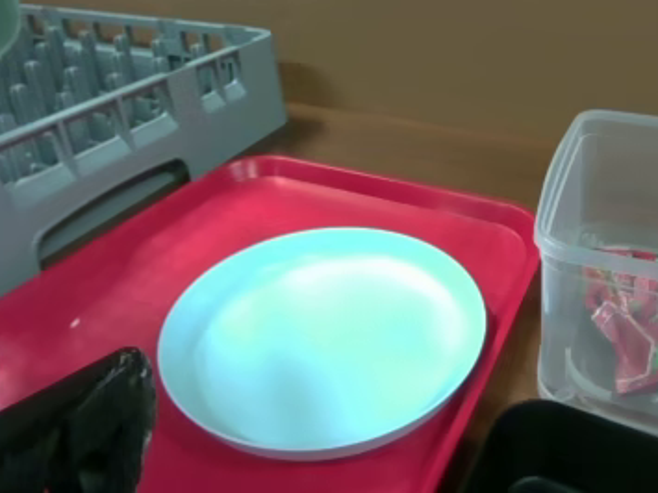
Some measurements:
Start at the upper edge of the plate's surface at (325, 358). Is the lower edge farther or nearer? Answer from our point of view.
nearer
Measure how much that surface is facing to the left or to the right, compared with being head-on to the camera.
to the left by 8 degrees
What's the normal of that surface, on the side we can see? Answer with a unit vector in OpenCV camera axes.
[-0.08, -0.82, -0.56]
